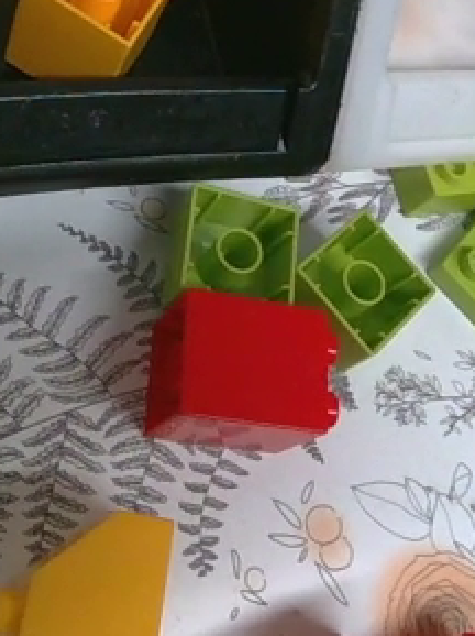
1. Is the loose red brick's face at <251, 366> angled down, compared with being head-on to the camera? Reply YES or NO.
NO
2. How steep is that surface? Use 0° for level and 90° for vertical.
1 degree
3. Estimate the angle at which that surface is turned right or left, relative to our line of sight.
22 degrees right
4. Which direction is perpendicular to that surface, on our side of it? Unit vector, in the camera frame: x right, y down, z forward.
(0.36, -0.28, -0.89)
